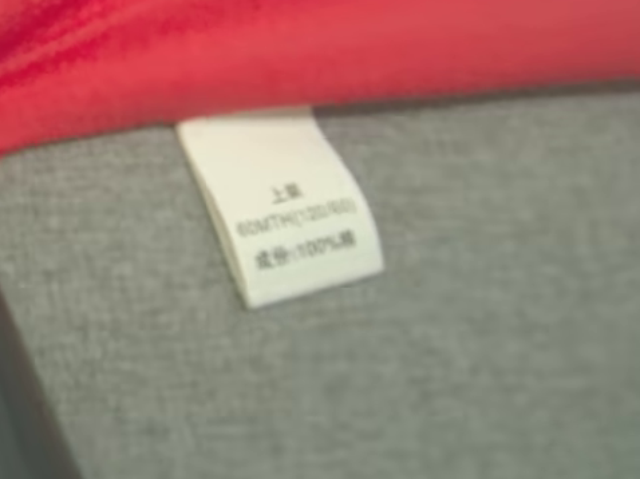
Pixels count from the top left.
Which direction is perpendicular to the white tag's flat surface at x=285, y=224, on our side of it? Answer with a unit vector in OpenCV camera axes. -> [0.64, -0.22, -0.74]
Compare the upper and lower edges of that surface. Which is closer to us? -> the lower edge
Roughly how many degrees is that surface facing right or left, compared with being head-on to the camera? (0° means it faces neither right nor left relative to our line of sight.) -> 39° right
